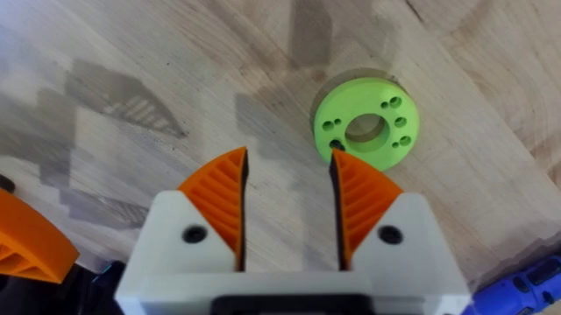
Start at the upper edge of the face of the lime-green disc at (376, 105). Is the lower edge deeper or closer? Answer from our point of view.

Deeper.

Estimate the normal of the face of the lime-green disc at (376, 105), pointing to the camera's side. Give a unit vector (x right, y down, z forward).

[-0.02, 0.51, -0.86]

